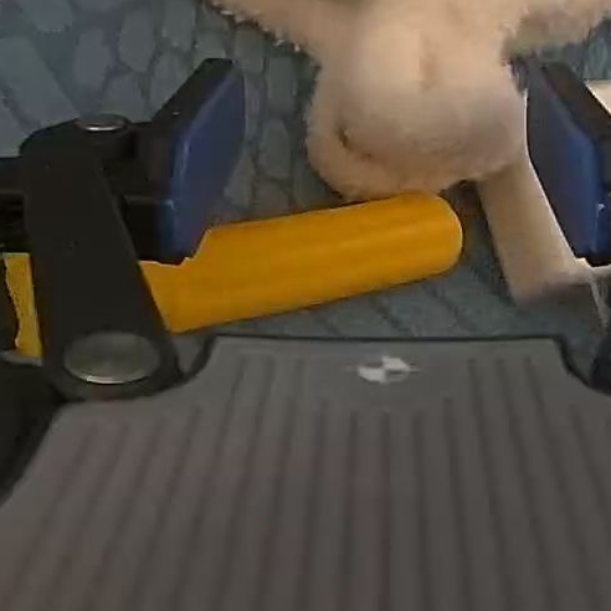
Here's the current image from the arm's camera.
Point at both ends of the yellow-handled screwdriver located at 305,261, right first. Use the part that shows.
460,222 and 149,293
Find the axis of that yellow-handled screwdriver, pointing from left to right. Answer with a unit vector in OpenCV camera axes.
(0.90, -0.24, 0.35)
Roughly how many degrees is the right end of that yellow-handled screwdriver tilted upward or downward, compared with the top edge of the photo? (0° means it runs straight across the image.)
Upward by 13 degrees
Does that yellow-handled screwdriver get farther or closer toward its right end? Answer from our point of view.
Farther
